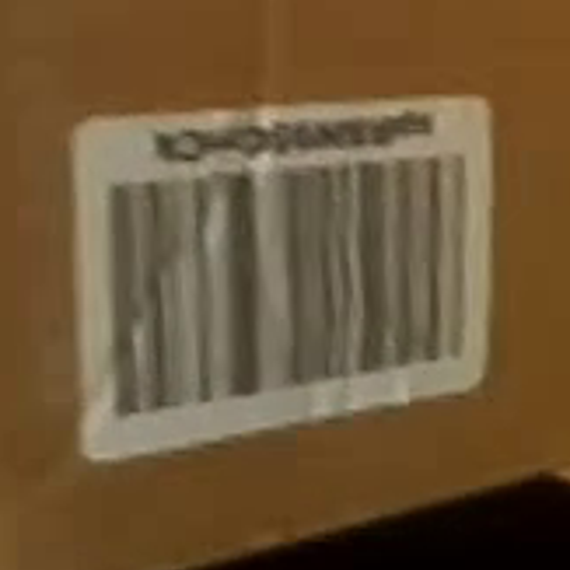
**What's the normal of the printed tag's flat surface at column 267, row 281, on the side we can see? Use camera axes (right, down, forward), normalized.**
(0.72, 0.20, -0.67)

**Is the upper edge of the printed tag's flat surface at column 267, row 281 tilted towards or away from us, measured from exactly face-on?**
towards us

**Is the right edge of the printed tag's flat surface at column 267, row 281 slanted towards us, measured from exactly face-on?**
no

